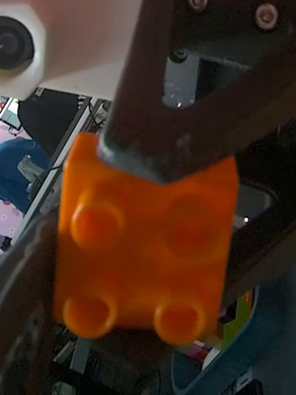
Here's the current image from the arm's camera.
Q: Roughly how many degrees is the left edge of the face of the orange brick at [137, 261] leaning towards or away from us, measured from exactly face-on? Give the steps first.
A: Normal (right, down, forward): (-0.11, 0.38, -0.92)
Result: Away from us by 8 deg
